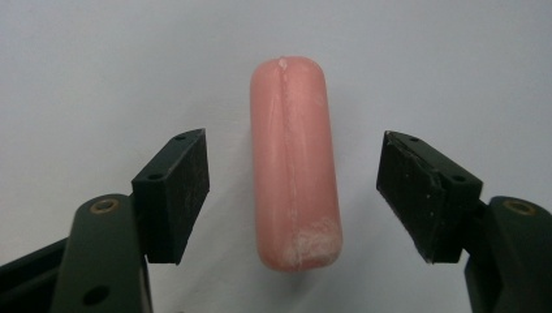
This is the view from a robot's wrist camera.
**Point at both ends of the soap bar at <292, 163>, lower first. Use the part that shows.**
<299, 270> and <285, 57>

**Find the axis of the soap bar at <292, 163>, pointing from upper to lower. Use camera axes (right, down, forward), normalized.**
[0.05, 0.97, -0.24]

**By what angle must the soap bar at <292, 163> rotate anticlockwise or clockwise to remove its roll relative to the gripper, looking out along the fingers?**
turn it 3° clockwise

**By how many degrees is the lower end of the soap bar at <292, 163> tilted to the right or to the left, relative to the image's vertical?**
4° to the right

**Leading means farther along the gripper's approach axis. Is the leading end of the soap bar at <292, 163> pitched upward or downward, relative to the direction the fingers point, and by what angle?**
59° upward

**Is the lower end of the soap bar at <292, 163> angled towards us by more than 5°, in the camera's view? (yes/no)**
yes

